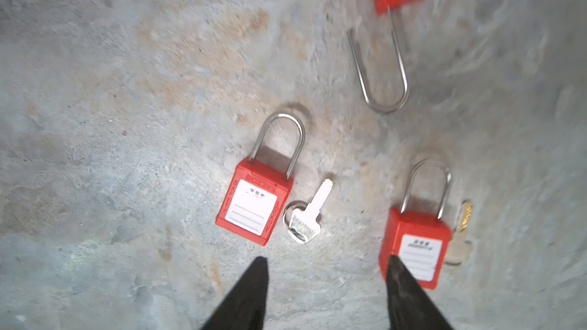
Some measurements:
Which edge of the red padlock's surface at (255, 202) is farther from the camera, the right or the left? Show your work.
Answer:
Normal (right, down, forward): x=-0.13, y=0.30, z=-0.95
Result: left
